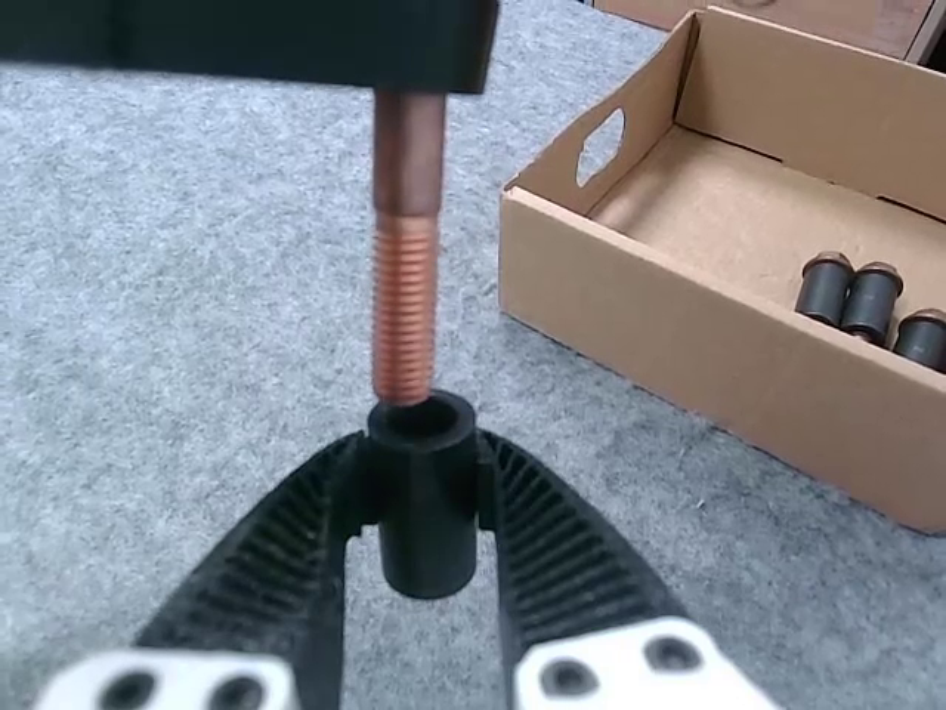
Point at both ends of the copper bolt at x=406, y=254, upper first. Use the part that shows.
x=409, y=93 and x=403, y=405
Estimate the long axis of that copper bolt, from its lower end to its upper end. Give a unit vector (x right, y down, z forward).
x=0.07, y=-0.87, z=-0.48
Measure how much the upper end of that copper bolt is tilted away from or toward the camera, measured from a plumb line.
22 degrees away from the camera.
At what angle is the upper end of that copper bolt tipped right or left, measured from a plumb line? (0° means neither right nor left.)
9 degrees right.
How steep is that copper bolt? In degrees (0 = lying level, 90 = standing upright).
67 degrees.
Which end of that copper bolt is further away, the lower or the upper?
The lower end.
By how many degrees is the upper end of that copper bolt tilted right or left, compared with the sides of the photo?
1 degree right.
